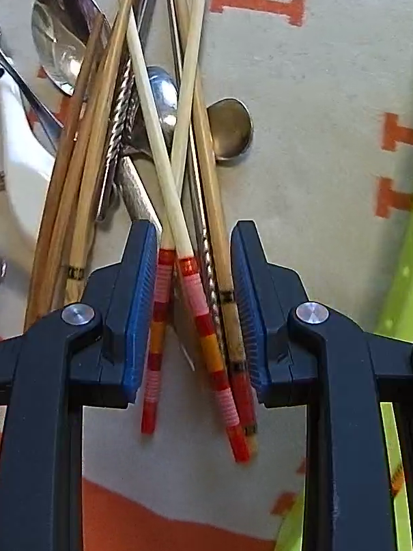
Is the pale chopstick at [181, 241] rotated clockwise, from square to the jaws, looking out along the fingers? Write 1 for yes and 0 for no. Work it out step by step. Ends: upper [127, 14]; lower [242, 462]
Axis, lower to upper (right, down, forward): [-0.25, -0.97, -0.03]
Fingers: [-0.03, -0.56, 0.83]
Result: 0
